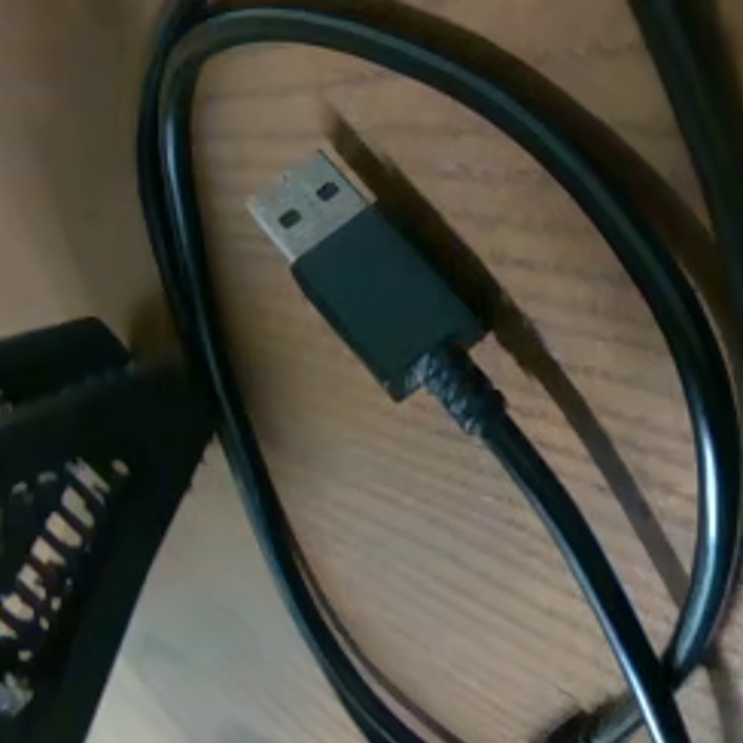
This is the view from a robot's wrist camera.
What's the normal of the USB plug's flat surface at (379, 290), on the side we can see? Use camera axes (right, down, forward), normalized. (-0.45, -0.22, -0.86)
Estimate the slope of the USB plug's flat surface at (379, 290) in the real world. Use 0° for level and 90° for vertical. 46 deg.
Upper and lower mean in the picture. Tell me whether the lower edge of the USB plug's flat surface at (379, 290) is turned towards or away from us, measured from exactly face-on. Towards us.
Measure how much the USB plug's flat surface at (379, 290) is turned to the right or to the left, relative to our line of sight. To the left by 28 deg.
